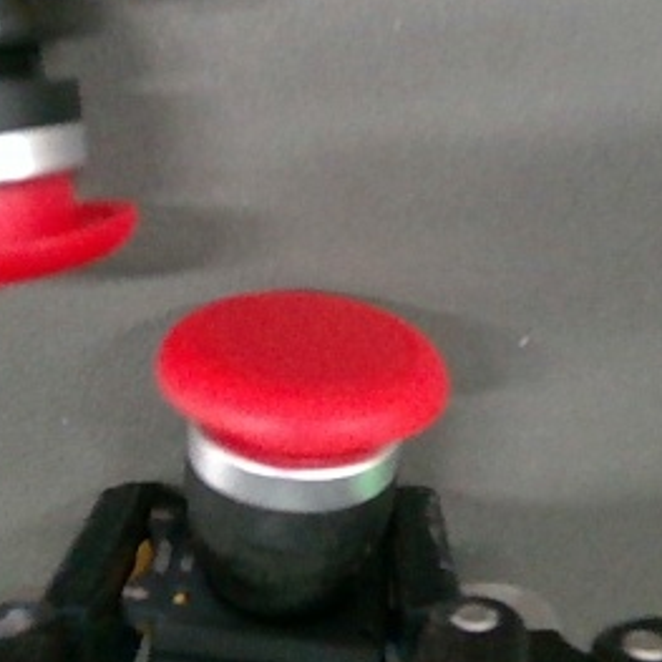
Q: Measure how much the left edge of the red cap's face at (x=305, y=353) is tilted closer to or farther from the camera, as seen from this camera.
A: 6 degrees closer
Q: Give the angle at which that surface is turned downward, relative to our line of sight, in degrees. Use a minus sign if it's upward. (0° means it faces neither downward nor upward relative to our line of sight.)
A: -60
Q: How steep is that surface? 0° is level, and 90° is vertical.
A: 82 degrees
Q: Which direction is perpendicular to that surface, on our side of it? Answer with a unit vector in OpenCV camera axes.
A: (0.06, -0.88, -0.48)
